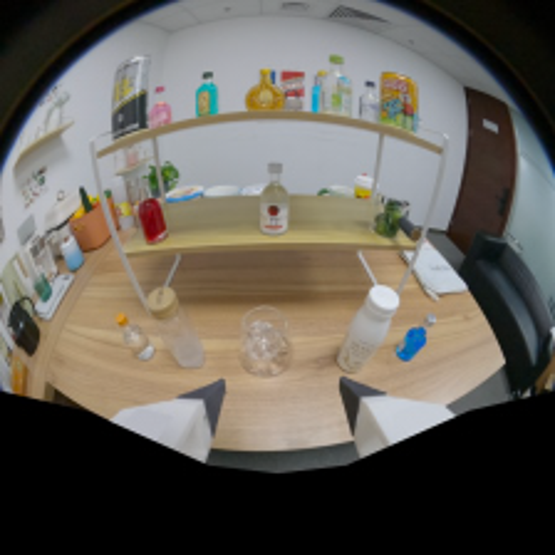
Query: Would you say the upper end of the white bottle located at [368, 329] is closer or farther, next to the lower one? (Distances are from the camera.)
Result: Closer.
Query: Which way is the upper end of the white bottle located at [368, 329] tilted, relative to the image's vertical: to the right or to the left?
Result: Right.
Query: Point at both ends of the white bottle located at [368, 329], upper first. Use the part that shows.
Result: [389, 288] and [344, 369]
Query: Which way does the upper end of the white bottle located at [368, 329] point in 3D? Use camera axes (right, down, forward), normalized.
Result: [0.11, -0.81, -0.57]
